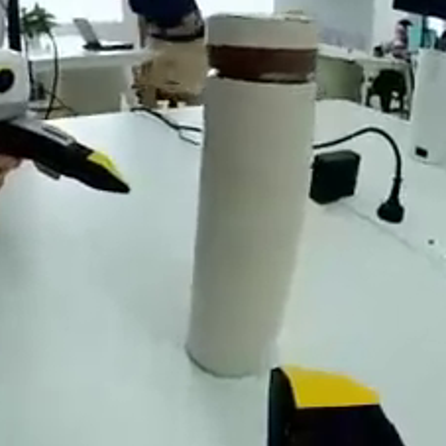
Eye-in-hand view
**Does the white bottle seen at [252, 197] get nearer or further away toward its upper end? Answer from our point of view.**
Nearer

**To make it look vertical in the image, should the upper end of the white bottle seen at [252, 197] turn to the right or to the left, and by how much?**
Turn it to the left by 6 degrees

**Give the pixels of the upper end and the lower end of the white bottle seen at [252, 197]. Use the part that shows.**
[263, 17] and [225, 376]

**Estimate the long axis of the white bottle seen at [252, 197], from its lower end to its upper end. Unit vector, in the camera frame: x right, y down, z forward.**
[0.07, -0.88, -0.47]

